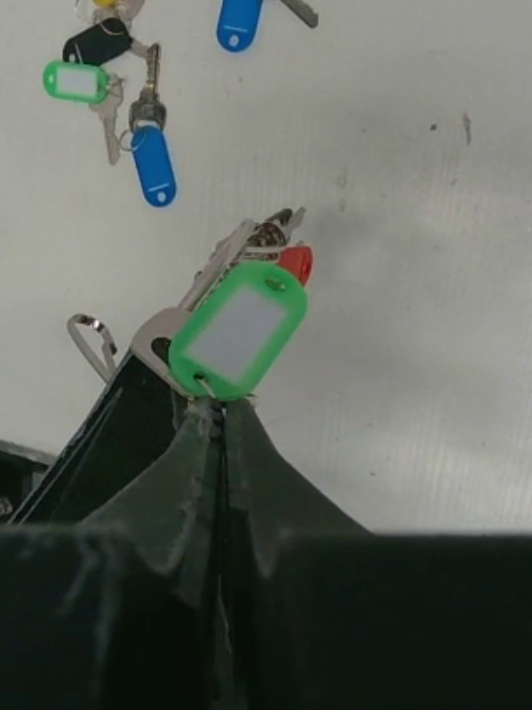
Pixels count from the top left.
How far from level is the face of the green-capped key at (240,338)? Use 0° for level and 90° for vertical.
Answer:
45 deg
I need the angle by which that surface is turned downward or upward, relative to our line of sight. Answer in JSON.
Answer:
{"direction": "up", "degrees": 8}
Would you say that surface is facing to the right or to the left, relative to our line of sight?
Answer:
Right
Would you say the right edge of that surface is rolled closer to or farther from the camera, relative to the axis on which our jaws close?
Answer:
Farther
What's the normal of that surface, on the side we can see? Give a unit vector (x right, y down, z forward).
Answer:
(0.36, -0.11, -0.93)
